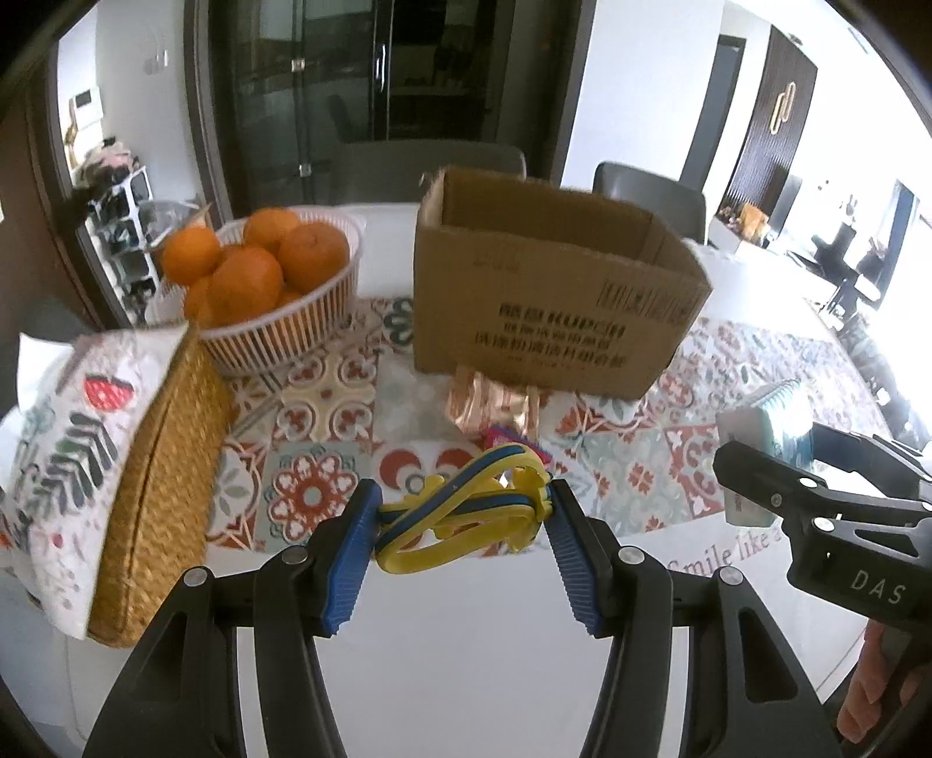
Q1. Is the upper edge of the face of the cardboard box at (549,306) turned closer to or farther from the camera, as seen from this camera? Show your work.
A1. Normal (right, down, forward): x=-0.10, y=0.76, z=-0.64
Result: Closer

